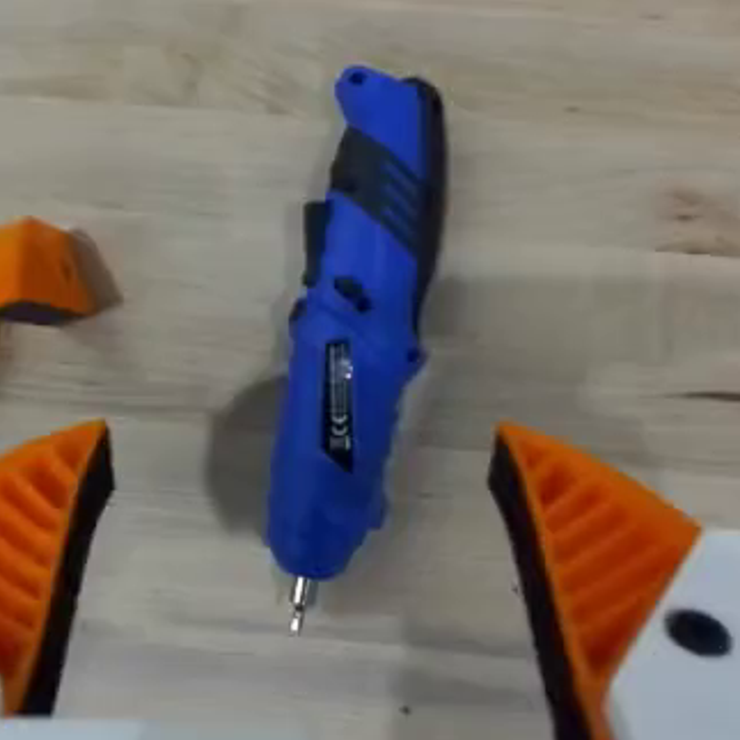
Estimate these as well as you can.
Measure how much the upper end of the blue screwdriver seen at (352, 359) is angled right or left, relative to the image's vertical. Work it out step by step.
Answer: Ends: upper (412, 75); lower (295, 633)
Result: 12° right
